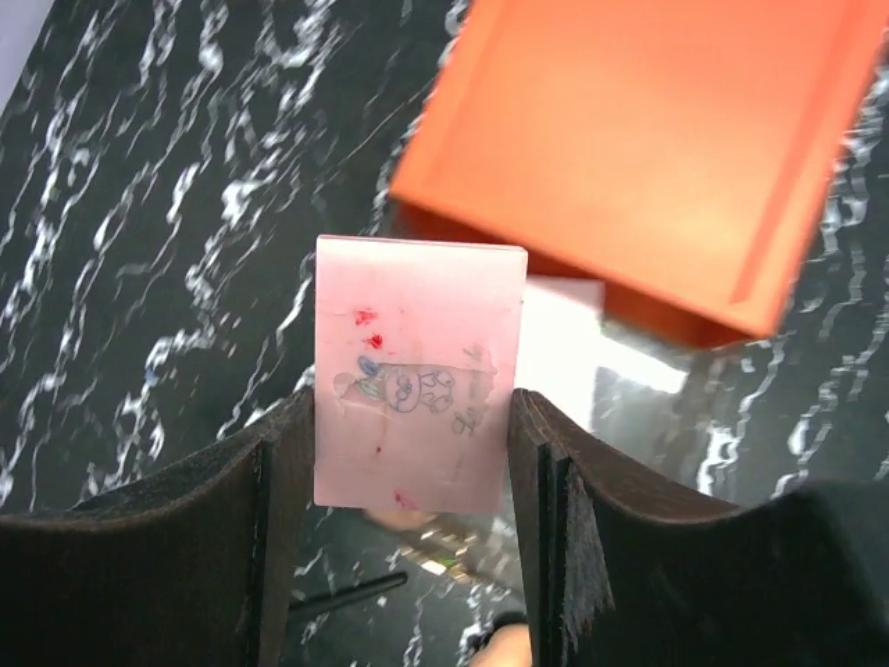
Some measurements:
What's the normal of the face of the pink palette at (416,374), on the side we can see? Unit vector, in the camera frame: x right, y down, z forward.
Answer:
[0.01, 0.21, -0.98]
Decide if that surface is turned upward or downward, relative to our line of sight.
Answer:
downward
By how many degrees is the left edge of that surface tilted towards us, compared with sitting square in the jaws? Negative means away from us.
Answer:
-1
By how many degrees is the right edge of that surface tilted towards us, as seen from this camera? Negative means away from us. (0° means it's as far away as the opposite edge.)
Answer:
3
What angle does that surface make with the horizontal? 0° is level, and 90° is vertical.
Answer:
20 degrees
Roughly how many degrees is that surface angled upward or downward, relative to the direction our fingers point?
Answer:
38 degrees upward
